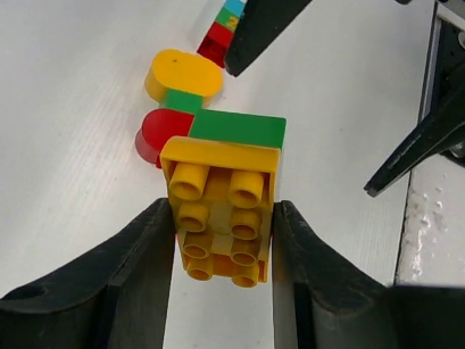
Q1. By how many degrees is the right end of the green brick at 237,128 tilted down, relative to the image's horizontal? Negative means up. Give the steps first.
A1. Ends: right 283,134; left 190,122
Result: 8

